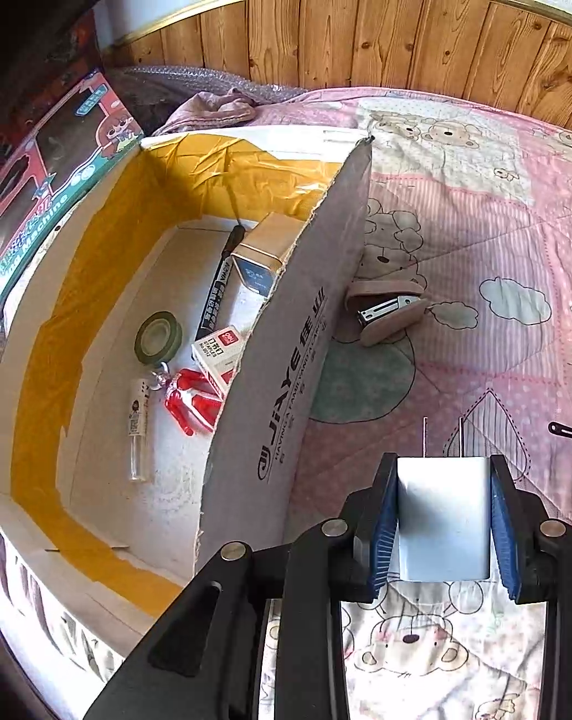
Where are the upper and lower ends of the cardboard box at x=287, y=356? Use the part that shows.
x=380, y=146 and x=239, y=580
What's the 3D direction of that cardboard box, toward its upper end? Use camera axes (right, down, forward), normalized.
x=0.30, y=-0.92, z=0.26
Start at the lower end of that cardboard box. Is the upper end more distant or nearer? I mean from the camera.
more distant
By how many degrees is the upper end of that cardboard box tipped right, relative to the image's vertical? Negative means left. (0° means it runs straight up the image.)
18
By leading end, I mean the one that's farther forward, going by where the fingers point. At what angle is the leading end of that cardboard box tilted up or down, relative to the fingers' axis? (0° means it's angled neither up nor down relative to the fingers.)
55 degrees up
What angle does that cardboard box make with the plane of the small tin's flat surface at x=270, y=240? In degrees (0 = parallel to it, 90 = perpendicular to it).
5 degrees
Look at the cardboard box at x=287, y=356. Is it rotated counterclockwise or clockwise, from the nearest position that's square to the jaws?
clockwise
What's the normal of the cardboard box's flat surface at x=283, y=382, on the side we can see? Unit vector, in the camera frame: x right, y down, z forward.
x=0.92, y=0.21, z=-0.34
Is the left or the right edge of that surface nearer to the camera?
left
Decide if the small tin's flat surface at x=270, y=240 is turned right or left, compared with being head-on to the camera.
left
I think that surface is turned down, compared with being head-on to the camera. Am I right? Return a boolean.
false
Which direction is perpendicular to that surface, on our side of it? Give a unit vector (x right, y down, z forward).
x=-0.21, y=-0.42, z=-0.88
